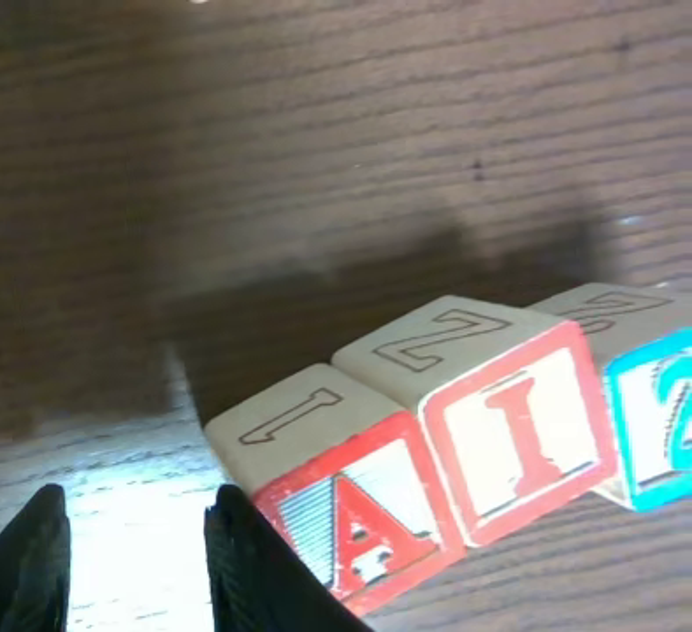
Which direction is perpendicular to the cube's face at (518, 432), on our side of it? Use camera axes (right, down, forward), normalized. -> (0.46, 0.16, -0.87)
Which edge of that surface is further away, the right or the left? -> The right edge.
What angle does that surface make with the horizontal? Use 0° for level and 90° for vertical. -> 1 degree.
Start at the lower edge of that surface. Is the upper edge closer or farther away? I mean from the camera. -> Closer.
